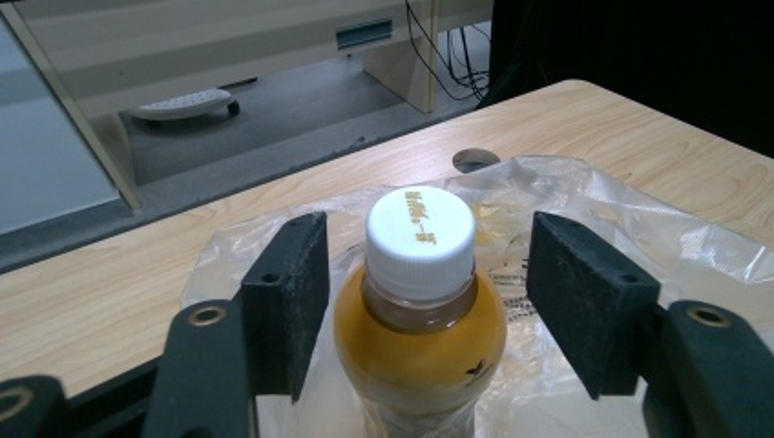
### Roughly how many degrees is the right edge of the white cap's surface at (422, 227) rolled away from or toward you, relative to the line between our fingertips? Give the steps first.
Normal (right, down, forward): [-0.03, -0.72, -0.70]
Line between the fingertips: [1.00, 0.01, 0.00]
Result: 2° toward

